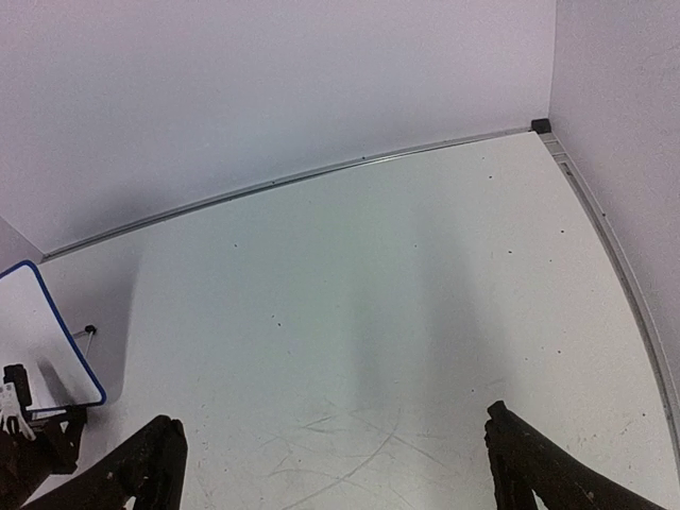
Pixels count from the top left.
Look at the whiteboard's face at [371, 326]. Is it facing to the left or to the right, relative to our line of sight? To the left
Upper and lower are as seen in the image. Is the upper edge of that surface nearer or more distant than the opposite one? More distant
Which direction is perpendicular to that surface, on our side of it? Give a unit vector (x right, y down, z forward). [-0.28, -0.57, -0.77]
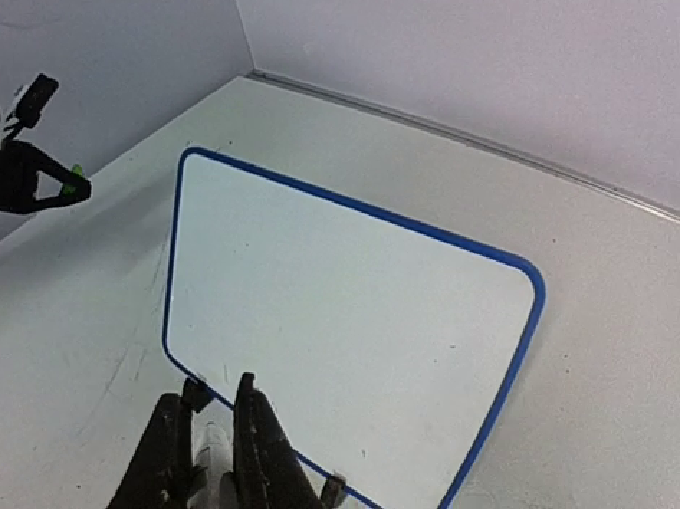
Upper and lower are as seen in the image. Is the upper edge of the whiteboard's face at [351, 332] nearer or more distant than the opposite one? Nearer
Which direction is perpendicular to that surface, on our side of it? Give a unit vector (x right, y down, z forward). [-0.56, 0.19, -0.81]
